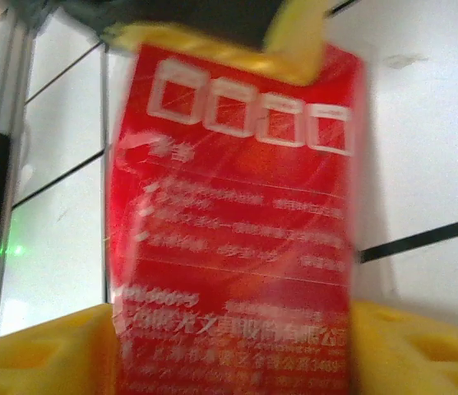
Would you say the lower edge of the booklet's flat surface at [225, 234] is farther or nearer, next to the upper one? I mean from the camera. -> Nearer
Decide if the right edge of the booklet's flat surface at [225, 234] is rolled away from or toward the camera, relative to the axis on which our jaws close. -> Away
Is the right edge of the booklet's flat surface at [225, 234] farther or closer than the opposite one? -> Farther
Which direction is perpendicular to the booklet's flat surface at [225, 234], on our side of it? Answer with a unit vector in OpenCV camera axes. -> (0.26, -0.30, -0.92)
